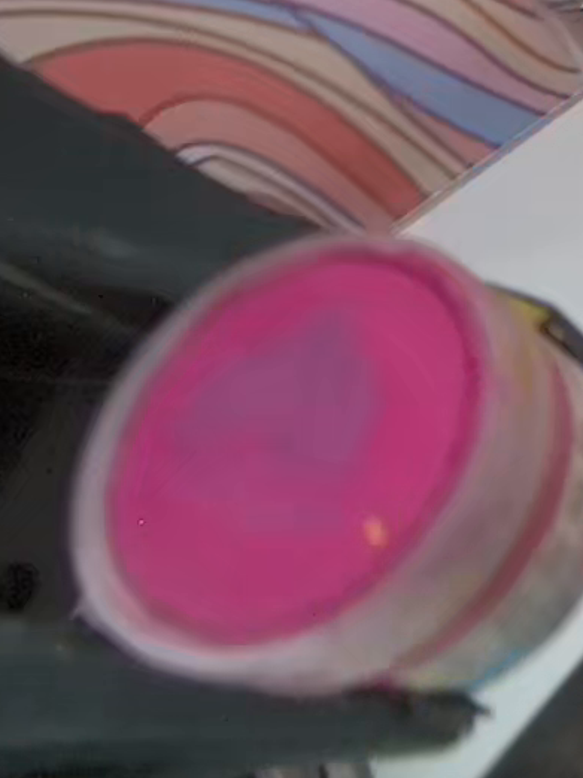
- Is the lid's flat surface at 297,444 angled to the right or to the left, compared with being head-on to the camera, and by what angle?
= 30 deg left
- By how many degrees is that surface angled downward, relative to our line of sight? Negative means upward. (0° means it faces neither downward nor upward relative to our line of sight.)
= -19
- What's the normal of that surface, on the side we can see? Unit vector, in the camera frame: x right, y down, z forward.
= (-0.49, -0.32, -0.81)
